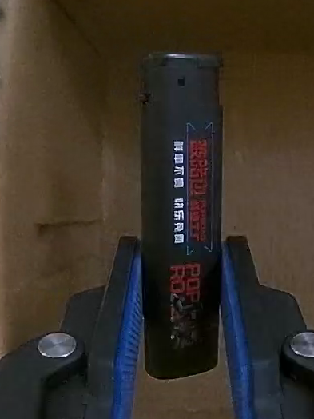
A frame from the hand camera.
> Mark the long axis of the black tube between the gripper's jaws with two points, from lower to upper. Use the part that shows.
[183, 379] and [176, 52]
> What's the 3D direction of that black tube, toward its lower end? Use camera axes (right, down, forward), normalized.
x=0.02, y=0.99, z=0.13
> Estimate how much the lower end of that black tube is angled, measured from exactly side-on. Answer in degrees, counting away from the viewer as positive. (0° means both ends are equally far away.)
9
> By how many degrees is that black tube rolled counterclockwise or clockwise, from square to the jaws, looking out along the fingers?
CCW by 2°
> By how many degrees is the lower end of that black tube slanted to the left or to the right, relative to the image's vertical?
right by 1°
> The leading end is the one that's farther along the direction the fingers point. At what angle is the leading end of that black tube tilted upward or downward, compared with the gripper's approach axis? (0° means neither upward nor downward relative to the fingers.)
up by 72°
